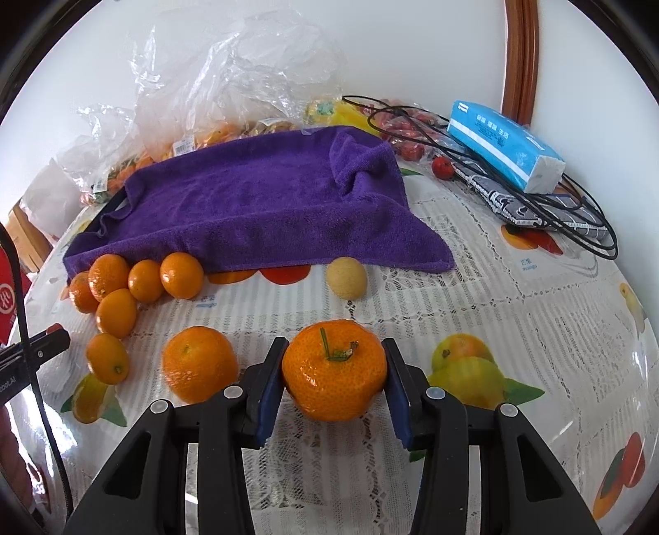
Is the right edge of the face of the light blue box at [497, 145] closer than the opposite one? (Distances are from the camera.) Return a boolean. true
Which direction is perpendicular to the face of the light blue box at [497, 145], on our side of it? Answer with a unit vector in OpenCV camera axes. (-0.96, 0.22, -0.19)
